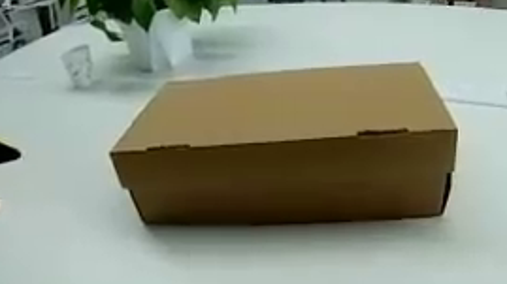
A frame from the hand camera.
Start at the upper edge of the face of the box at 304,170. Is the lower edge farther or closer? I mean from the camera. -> farther
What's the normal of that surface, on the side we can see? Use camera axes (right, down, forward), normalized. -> x=-0.16, y=0.54, z=-0.82
